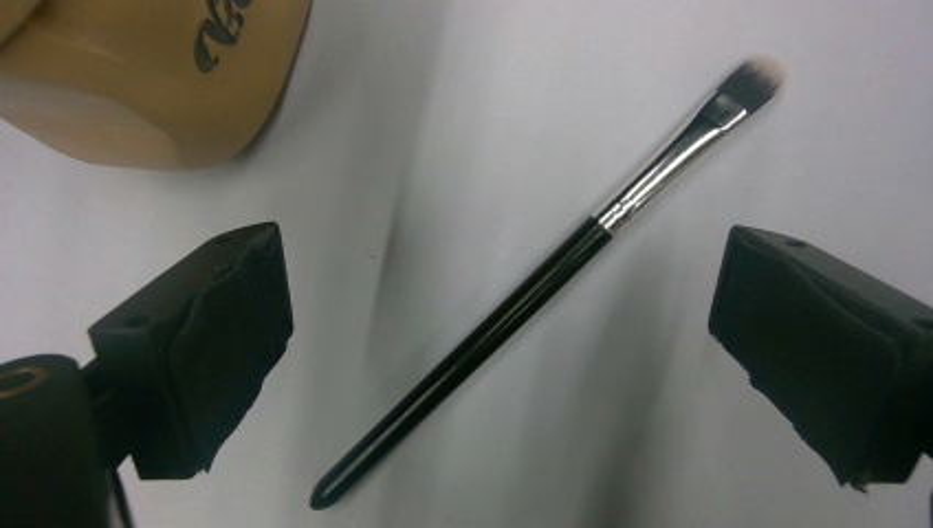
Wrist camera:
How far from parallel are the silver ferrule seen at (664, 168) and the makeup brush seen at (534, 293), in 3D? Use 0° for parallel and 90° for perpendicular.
2°.

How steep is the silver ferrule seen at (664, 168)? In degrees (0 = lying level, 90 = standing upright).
2°.

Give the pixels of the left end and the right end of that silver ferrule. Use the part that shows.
(603, 227) and (734, 101)

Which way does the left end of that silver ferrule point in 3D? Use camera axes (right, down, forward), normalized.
[-0.70, 0.70, 0.16]

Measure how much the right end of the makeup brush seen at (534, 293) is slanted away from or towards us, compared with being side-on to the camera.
Towards by 6°.

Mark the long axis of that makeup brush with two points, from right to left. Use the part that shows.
(773, 61) and (311, 507)

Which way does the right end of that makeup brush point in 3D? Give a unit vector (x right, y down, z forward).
[0.70, -0.70, -0.13]

